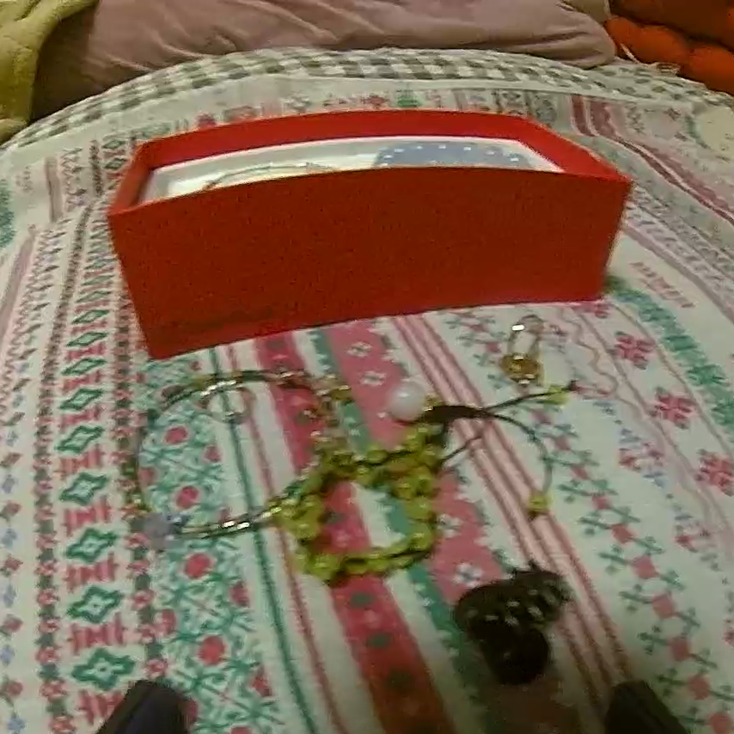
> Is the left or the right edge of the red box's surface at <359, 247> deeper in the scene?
Right
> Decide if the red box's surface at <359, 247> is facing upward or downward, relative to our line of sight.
Down
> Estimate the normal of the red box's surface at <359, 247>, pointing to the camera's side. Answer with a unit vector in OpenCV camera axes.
[0.24, 0.62, -0.74]
